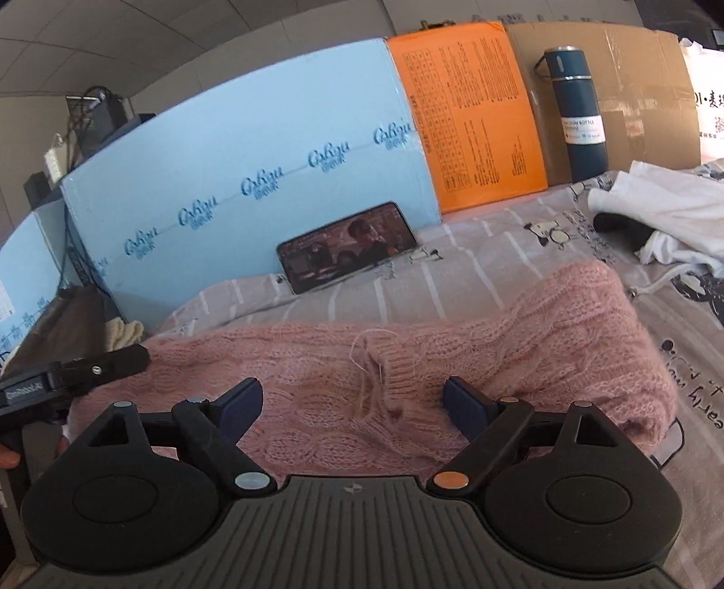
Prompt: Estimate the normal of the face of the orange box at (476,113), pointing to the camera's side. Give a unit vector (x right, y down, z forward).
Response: (-0.08, 0.45, -0.89)

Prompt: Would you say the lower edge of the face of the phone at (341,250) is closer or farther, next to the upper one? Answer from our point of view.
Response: Closer

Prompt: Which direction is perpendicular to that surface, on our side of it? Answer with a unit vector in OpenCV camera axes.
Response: (-0.01, -0.32, -0.95)

